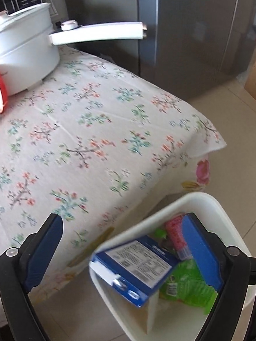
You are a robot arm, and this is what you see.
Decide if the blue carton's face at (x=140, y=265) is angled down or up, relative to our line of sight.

up

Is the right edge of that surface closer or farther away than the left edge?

farther away

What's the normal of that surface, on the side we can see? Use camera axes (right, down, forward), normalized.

(0.45, -0.89, -0.12)

